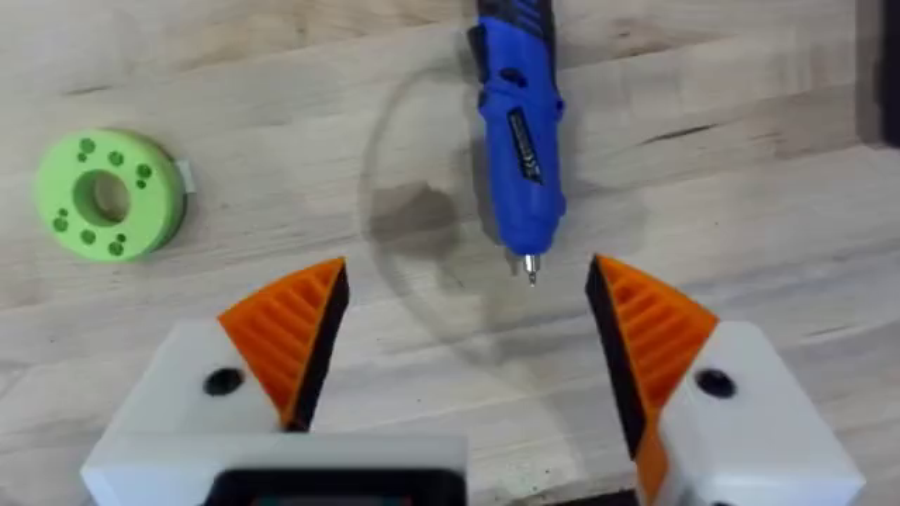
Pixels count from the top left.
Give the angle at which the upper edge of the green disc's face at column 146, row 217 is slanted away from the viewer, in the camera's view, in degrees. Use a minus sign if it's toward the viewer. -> -10
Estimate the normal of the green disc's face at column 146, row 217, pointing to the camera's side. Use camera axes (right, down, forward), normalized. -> x=0.00, y=0.21, z=-0.98
